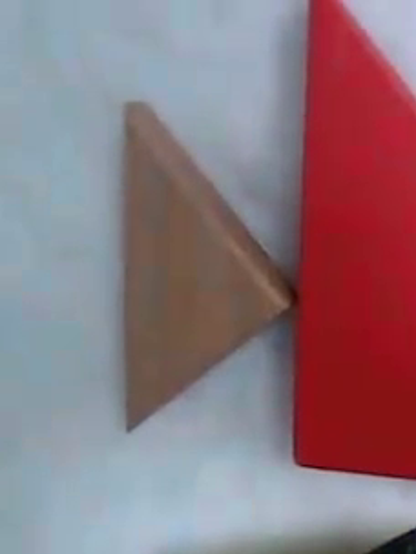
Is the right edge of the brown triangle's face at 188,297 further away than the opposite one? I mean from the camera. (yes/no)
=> no
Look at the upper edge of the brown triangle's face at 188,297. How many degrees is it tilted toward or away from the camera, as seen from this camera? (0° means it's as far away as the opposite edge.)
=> 13° toward
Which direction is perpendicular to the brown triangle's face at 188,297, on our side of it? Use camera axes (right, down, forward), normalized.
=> (-0.40, 0.18, -0.90)
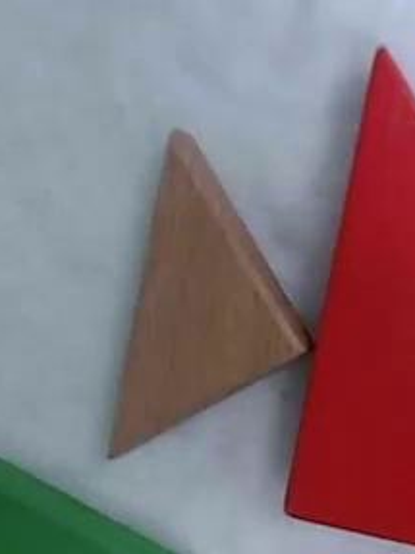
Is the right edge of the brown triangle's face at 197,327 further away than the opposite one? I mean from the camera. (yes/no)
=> no
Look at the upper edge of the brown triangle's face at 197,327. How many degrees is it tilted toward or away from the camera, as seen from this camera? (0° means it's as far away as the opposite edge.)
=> 5° toward
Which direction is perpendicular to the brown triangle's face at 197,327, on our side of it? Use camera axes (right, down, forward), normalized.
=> (-0.41, 0.02, -0.91)
